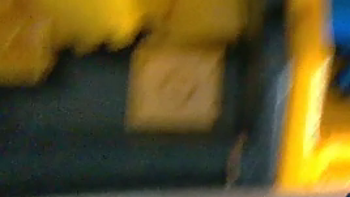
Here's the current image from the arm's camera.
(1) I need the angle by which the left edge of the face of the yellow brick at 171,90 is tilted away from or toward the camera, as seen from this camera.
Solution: 4 deg away from the camera
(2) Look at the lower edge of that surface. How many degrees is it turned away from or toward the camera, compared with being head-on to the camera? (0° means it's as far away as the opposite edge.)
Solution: 3 deg toward the camera
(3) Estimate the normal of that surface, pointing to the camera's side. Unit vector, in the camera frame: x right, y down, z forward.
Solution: (-0.06, -0.03, -1.00)
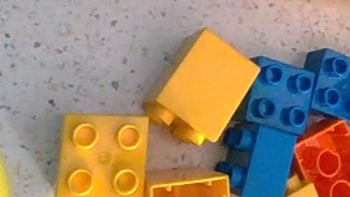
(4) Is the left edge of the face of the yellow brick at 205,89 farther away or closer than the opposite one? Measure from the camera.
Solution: closer
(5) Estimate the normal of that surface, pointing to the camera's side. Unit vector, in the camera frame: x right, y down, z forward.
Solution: (0.22, -0.03, -0.97)
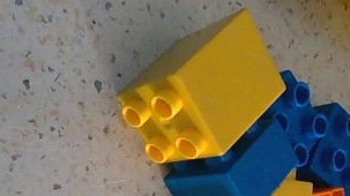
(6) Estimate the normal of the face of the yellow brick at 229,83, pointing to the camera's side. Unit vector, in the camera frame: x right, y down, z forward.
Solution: (0.63, -0.20, -0.75)
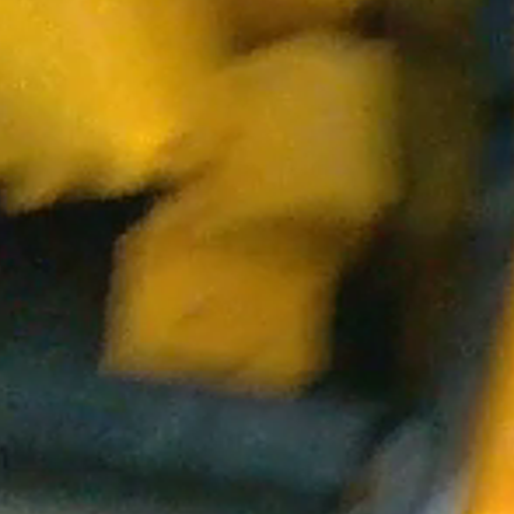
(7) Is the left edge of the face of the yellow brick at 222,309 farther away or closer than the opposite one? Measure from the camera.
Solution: closer
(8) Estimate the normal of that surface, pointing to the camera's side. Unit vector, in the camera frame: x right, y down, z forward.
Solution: (0.19, -0.37, -0.91)
